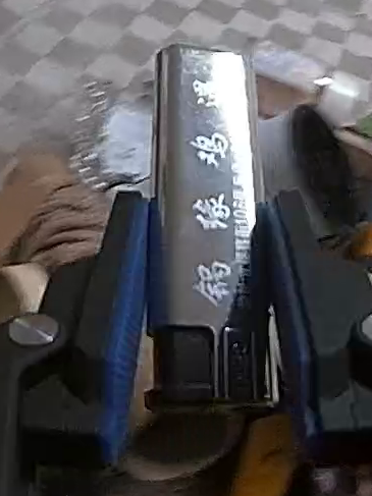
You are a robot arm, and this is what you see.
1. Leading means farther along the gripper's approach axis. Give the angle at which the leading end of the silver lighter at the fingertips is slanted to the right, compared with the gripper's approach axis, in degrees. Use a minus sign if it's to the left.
1
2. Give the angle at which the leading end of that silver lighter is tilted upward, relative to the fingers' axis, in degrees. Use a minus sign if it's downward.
36
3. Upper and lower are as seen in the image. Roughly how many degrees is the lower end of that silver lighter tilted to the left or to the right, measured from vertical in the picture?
0°
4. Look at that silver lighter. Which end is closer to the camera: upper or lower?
The lower end
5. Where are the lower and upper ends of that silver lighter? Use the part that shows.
(202, 412) and (204, 43)
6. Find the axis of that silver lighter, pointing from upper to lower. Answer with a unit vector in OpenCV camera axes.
(-0.02, 0.94, -0.35)
